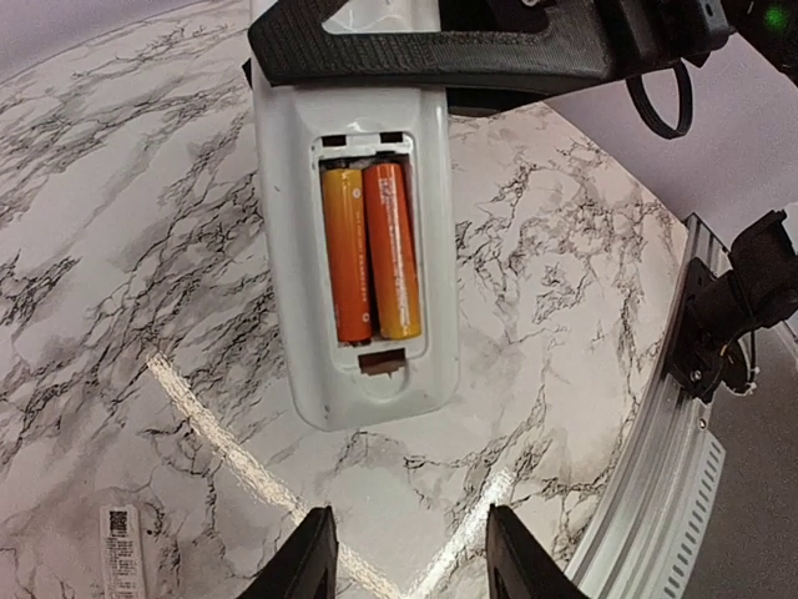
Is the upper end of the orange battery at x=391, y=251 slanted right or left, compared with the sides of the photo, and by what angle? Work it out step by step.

Ends: upper x=383, y=163; lower x=400, y=339
Result: left by 5°

